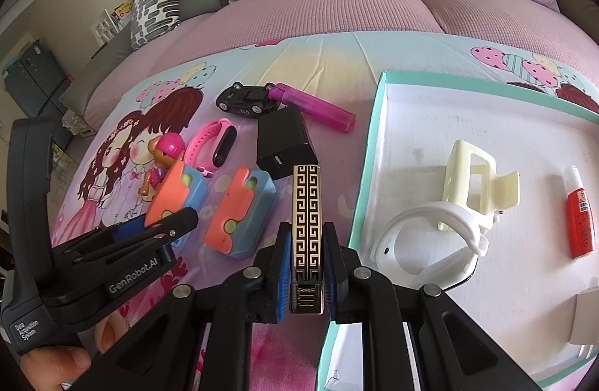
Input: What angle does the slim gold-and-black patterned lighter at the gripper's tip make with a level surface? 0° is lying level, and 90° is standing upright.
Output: 9 degrees
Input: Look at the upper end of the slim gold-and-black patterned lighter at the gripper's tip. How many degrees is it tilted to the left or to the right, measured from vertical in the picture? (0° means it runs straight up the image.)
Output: Right by 1 degree
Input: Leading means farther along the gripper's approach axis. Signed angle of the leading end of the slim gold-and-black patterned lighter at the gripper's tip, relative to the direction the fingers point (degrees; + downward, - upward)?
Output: -52
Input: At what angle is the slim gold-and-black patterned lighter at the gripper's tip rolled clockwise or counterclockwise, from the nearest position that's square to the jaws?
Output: CW by 1 degree
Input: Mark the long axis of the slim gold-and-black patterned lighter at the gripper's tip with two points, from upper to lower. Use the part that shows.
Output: (307,163) and (306,314)
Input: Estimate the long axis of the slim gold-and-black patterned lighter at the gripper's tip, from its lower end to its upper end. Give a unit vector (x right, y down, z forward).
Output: x=0.02, y=-0.96, z=0.29
